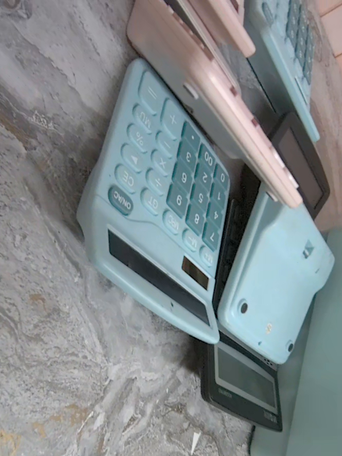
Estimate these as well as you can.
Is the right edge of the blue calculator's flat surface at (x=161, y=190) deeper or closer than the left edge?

deeper

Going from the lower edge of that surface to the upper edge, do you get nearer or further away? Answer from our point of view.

further away

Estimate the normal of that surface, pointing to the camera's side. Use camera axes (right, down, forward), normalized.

[0.75, -0.22, -0.62]

